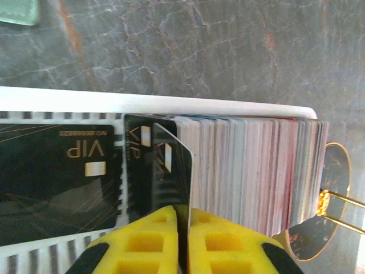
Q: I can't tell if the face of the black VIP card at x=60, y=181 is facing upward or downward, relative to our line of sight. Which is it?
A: Down
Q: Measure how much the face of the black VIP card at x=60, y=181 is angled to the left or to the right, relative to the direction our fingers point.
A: 33 deg right
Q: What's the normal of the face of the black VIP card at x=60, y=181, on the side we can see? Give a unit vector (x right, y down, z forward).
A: (0.52, 0.17, -0.84)
